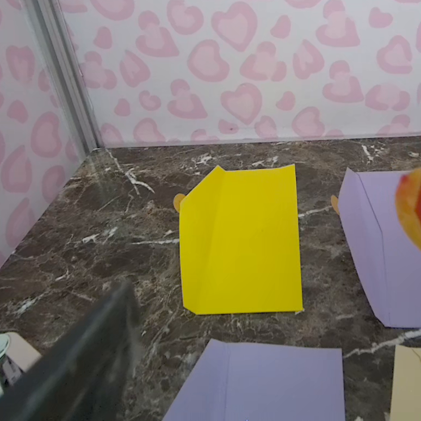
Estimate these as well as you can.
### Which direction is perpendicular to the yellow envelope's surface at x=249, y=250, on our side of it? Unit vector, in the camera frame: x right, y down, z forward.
[-0.16, -0.70, -0.69]

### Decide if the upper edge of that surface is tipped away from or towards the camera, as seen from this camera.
away

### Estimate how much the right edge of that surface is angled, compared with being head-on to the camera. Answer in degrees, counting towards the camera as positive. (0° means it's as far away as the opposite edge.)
8

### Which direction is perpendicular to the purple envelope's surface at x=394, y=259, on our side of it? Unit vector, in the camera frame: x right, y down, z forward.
[-0.15, -0.71, -0.69]

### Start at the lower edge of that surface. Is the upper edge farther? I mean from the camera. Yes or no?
yes

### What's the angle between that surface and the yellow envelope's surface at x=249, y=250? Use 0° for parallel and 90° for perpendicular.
1°

